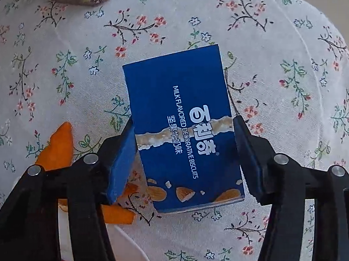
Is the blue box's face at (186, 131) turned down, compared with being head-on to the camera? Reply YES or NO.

YES

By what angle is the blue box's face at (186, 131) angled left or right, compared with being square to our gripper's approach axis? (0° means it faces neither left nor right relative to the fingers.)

Left by 2 deg.

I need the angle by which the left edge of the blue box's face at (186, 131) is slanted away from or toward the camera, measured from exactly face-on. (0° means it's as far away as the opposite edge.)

Away by 2 deg.

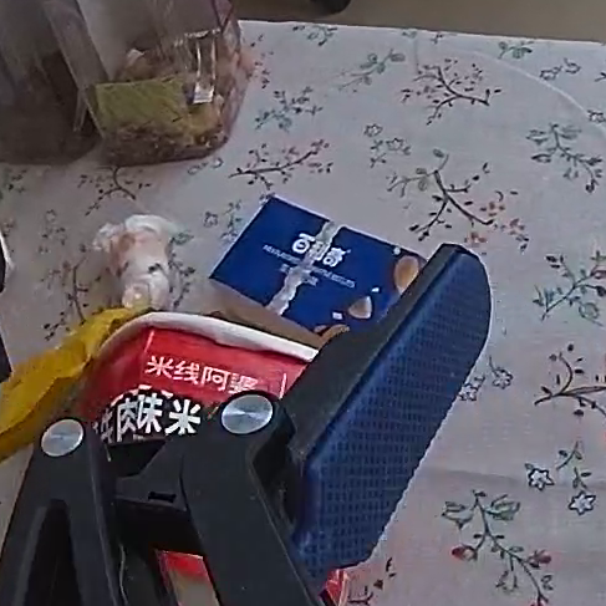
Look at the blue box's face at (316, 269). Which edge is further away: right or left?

Left.

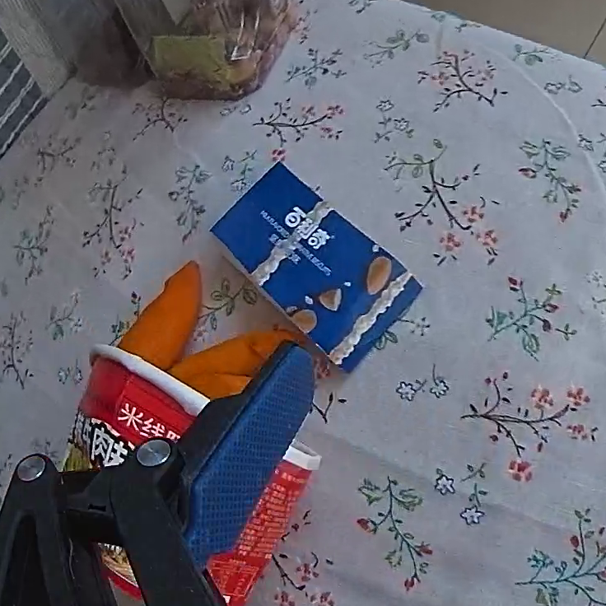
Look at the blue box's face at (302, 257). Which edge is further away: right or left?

Left.

